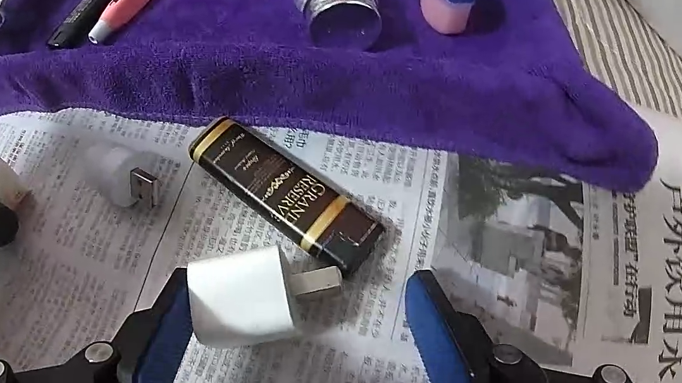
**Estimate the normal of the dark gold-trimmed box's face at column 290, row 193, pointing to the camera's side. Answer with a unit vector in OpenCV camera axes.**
(0.00, -0.43, -0.90)

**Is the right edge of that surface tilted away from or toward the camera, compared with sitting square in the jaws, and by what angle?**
5° toward

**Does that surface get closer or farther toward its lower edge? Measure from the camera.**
Closer

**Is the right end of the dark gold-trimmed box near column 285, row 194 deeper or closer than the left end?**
Closer

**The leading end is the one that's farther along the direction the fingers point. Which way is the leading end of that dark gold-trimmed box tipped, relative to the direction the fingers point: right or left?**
Left

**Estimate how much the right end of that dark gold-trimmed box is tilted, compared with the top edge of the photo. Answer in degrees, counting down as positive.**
38

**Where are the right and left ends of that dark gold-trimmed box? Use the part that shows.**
column 367, row 258 and column 202, row 128

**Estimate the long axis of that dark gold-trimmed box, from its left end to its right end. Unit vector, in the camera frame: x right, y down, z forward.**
(0.78, 0.57, -0.27)

